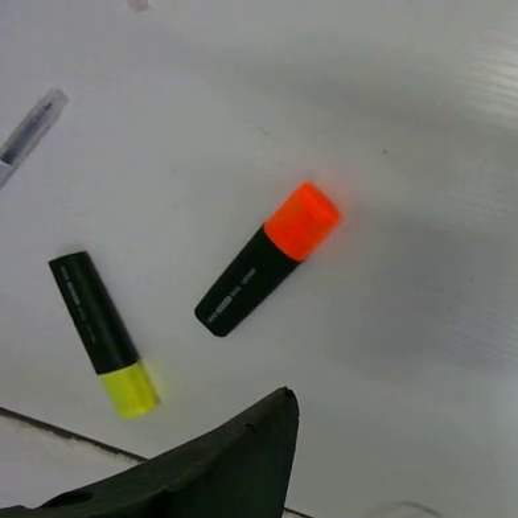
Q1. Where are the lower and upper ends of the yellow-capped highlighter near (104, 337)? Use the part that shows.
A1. (142, 414) and (65, 255)

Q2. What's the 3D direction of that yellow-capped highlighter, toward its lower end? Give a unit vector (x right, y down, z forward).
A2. [0.34, 0.94, 0.02]

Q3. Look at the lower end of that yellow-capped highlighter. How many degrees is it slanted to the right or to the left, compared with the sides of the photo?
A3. right by 26 degrees

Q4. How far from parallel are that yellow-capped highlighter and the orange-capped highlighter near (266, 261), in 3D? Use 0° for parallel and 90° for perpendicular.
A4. 66 degrees

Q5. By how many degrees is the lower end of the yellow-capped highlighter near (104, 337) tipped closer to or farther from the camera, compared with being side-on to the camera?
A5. farther by 4 degrees

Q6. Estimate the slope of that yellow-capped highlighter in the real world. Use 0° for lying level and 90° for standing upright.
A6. 2 degrees

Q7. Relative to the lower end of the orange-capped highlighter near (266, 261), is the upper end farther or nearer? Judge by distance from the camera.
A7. nearer

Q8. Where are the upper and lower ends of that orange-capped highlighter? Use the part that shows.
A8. (327, 198) and (204, 326)

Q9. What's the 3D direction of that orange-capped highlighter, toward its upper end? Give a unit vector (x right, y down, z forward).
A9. [0.57, -0.63, -0.52]

